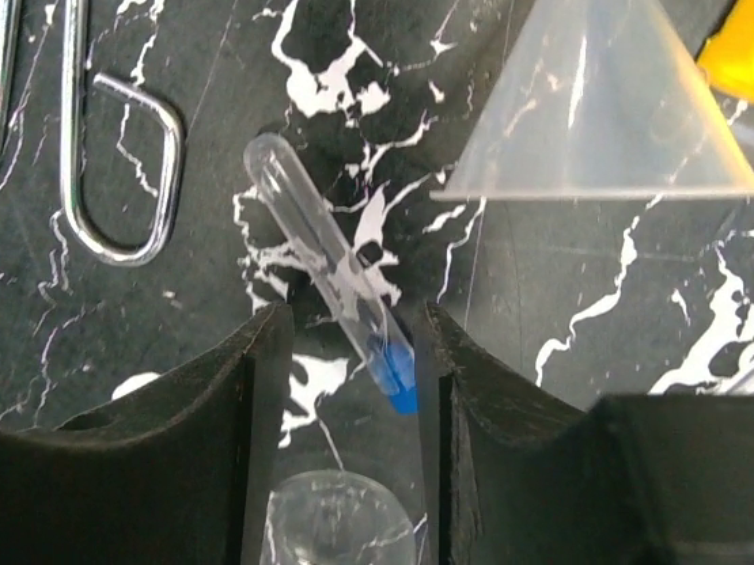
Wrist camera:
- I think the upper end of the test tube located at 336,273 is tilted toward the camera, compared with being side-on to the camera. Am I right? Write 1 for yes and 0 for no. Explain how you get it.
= Ends: upper 255,138; lower 418,410
Axis, lower to upper (right, down, forward): x=-0.45, y=-0.78, z=-0.44
Result: 1
